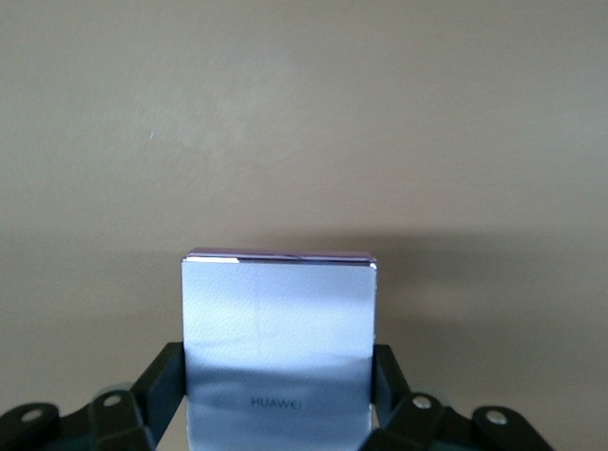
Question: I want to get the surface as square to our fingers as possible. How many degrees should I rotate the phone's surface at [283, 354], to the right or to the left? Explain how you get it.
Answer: Normal (right, down, forward): [-0.05, 0.09, -0.99]
Fingers: [0.00, -0.12, 0.99]
Result: turn it 3 degrees right

